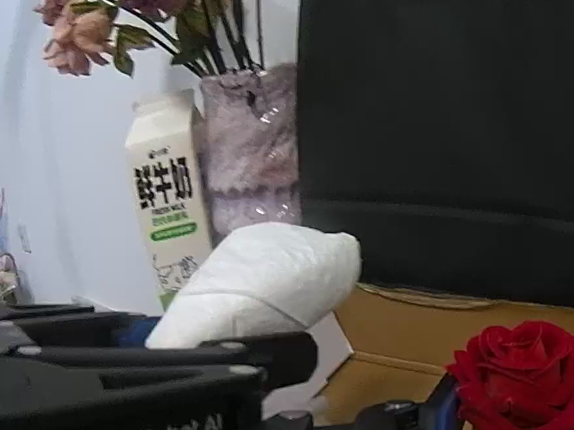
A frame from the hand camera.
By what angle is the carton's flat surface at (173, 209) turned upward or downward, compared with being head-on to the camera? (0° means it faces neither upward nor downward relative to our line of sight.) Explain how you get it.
Normal (right, down, forward): x=-0.05, y=0.23, z=-0.97
Result: Down by 13°

